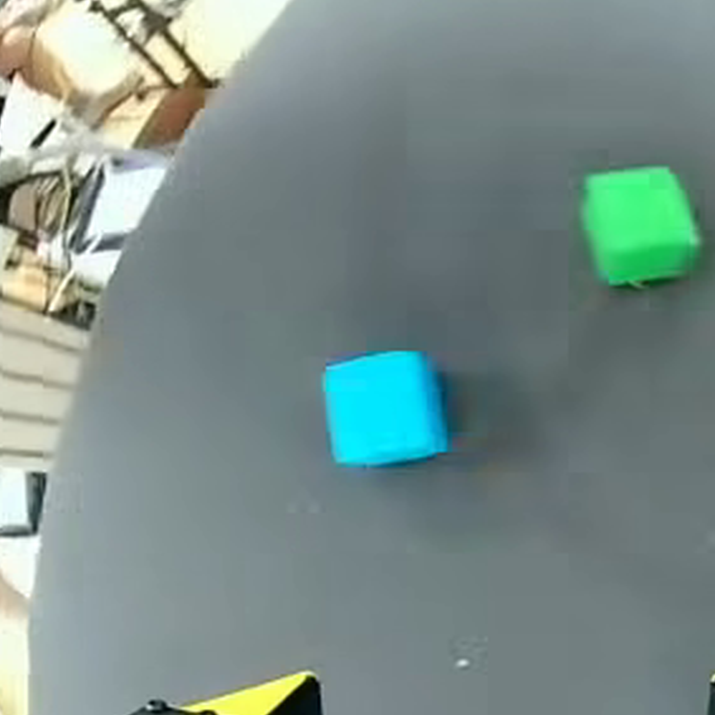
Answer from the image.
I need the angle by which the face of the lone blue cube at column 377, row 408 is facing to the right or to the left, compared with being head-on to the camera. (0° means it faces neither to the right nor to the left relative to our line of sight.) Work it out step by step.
Normal (right, down, forward): (-0.34, -0.22, -0.91)
Result: Left by 18°

